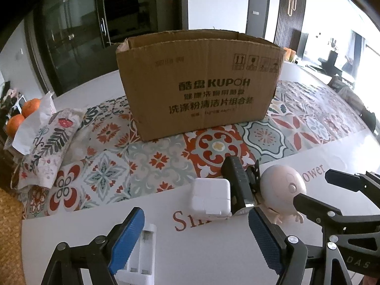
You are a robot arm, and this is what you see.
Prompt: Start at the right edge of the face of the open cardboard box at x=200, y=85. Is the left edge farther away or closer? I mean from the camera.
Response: closer

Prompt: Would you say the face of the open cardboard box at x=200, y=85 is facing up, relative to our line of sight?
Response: nope

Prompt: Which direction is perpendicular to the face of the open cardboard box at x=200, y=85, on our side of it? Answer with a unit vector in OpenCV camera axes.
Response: (0.25, 0.73, -0.64)

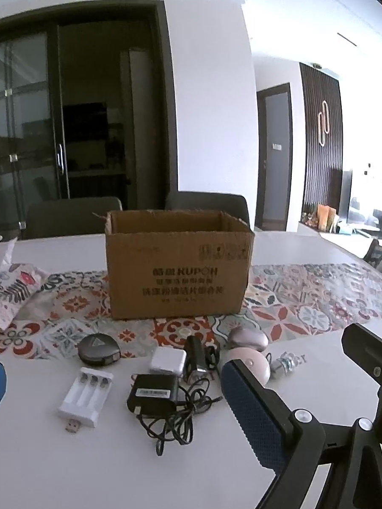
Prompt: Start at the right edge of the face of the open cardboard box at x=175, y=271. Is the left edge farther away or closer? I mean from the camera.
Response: closer

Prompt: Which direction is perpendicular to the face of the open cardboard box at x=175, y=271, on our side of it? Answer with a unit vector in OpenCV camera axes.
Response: (0.24, 0.40, -0.89)

